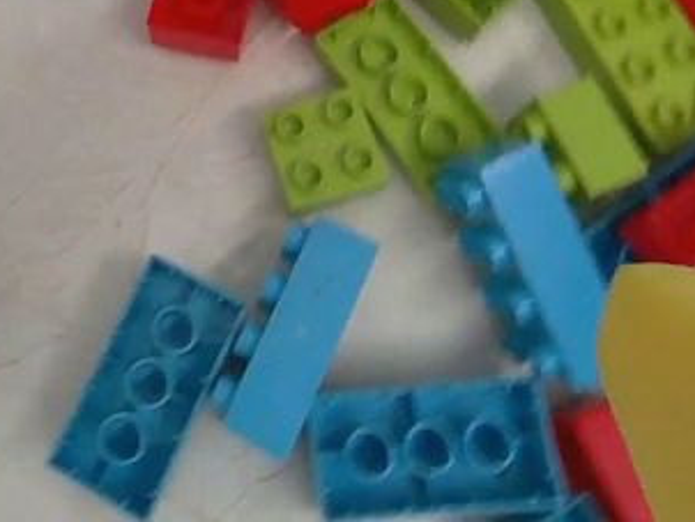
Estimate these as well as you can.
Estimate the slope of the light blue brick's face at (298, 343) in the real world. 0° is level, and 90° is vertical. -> 2 deg
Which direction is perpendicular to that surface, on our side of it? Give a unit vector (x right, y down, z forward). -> [0.11, -0.13, -0.99]
